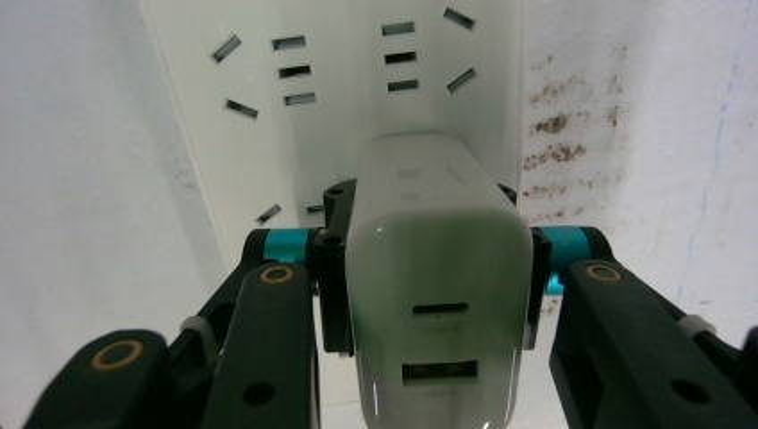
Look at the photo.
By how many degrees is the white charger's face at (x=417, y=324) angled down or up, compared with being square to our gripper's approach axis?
2 degrees down
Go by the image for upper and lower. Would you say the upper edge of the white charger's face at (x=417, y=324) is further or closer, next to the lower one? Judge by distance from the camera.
closer
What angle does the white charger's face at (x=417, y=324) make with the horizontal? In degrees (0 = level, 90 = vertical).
5 degrees
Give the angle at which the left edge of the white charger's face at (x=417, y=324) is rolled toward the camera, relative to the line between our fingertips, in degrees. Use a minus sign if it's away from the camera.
2
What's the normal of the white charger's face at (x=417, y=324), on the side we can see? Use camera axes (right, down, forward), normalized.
x=0.04, y=0.34, z=-0.94
